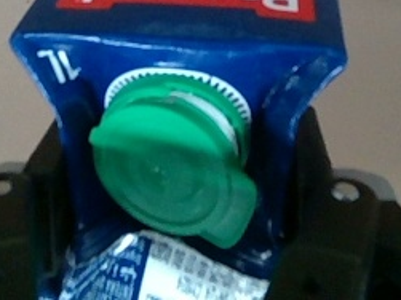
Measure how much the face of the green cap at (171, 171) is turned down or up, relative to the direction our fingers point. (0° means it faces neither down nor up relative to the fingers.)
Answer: down by 14 degrees
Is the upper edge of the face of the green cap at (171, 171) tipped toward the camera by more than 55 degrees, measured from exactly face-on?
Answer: no
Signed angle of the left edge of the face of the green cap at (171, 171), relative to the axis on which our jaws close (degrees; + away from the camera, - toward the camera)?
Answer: 13
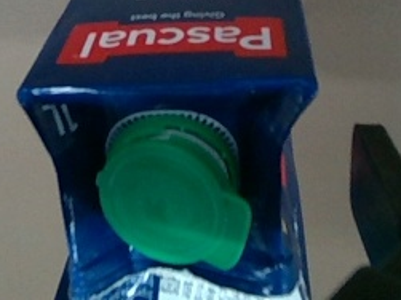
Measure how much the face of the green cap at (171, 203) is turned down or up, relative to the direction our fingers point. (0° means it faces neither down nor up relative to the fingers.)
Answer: down by 7 degrees
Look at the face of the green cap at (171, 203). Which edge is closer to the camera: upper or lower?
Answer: the upper edge
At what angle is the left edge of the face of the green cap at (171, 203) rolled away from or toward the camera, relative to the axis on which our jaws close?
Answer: away from the camera by 7 degrees
